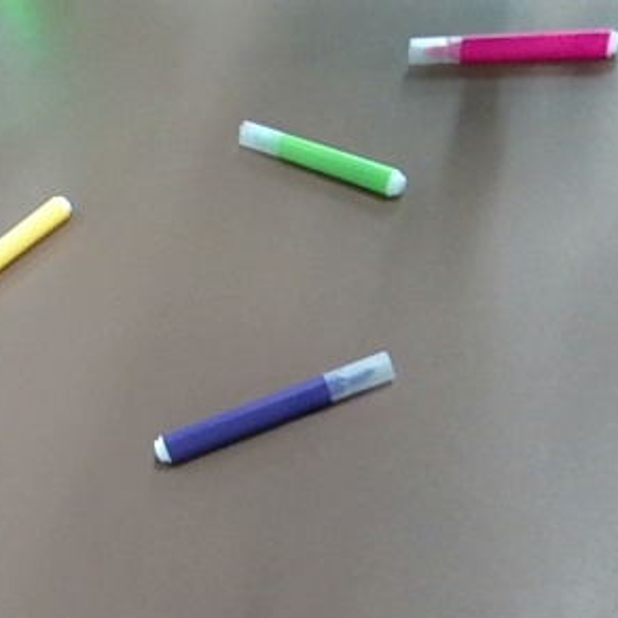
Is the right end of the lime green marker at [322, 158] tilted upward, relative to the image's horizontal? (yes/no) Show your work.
Ends: right [405, 185]; left [239, 131]
Result: No
